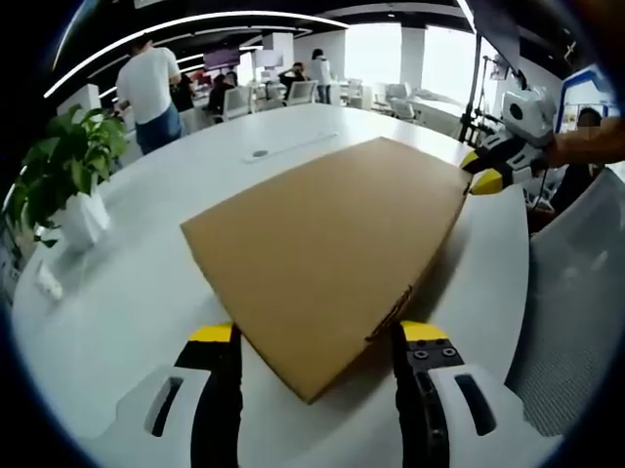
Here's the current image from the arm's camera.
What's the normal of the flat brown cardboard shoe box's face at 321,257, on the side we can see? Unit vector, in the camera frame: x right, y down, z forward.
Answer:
(-0.02, -0.70, -0.71)
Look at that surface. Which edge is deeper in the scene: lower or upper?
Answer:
Upper
